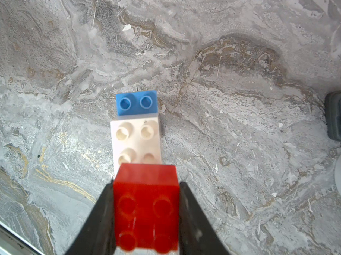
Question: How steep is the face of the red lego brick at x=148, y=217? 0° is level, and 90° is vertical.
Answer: 6 deg.

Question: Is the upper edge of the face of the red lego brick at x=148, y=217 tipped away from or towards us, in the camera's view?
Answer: Towards us.

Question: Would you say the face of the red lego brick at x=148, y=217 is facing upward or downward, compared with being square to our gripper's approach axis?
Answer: Upward.

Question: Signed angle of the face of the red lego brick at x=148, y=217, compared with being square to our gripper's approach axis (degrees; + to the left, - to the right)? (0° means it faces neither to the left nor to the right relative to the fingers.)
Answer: 3

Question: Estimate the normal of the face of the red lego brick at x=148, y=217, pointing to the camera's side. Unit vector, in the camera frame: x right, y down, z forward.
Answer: x=0.08, y=0.10, z=-0.99

